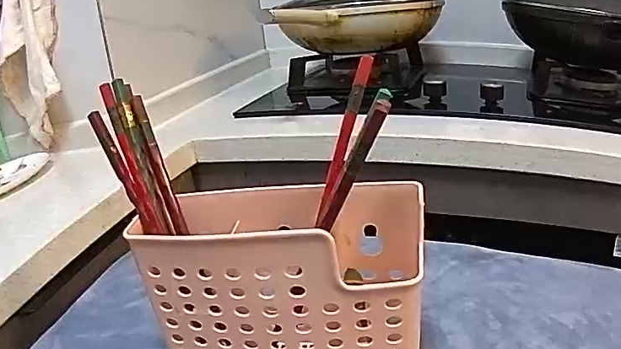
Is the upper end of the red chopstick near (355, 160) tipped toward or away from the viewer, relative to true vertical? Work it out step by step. Ends: upper (389, 92); lower (323, 230)
Axis, lower to upper (right, down, forward): x=0.30, y=-0.77, z=-0.57
Up: x=-0.11, y=-0.92, z=-0.37
Result: Toward the viewer
